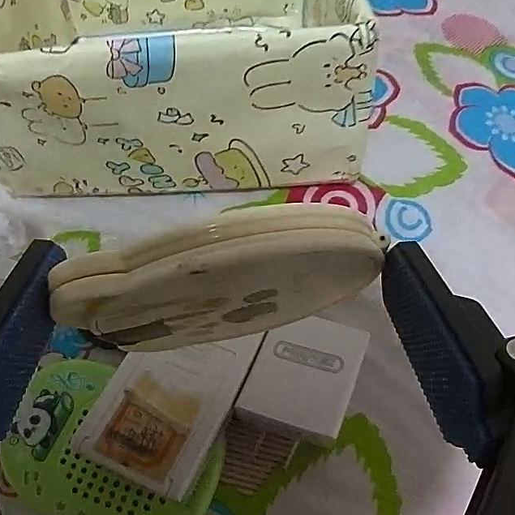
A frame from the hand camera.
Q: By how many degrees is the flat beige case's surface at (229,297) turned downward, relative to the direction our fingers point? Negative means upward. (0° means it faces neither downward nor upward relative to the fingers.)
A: 29
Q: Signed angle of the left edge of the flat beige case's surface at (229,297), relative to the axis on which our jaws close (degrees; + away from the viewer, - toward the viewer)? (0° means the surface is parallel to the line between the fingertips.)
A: -11
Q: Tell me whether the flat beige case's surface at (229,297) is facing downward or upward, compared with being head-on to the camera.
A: Down.
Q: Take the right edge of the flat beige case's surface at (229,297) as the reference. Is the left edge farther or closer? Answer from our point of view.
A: Closer.
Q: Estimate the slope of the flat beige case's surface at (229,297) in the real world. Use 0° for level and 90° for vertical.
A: 89°.
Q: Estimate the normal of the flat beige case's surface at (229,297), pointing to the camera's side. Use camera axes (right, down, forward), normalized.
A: (0.23, 0.85, -0.48)
